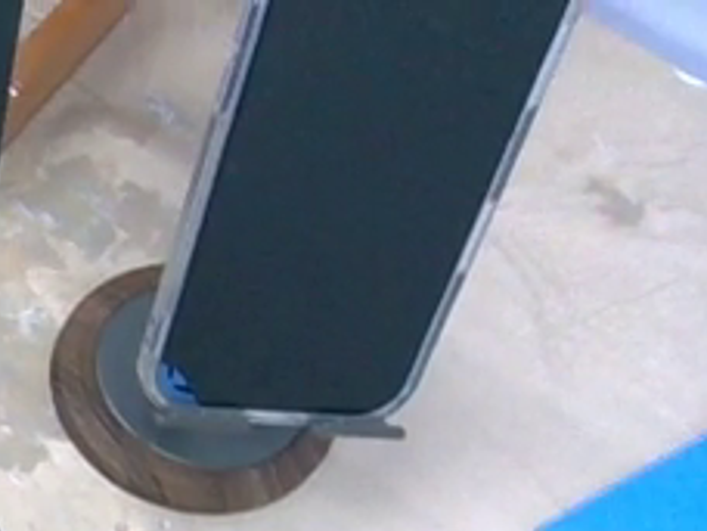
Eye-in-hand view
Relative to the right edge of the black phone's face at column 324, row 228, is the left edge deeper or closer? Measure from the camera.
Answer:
Closer
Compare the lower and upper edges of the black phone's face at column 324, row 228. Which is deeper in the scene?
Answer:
Lower
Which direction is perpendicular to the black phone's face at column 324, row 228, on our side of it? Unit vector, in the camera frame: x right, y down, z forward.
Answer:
x=0.36, y=0.31, z=-0.88
